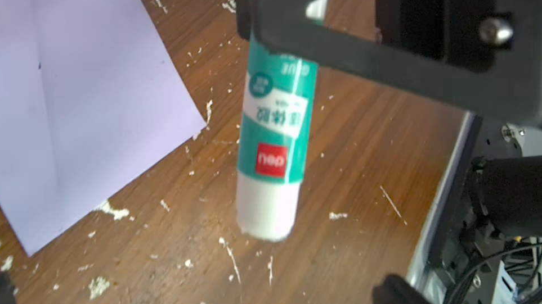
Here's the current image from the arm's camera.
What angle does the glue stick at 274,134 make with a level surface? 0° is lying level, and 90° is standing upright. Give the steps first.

Ends: upper 284,37; lower 263,239
Axis, lower to upper (right, down, forward): (0.12, -0.91, -0.40)
Up: (0.66, -0.10, -0.74)
Result: 28°

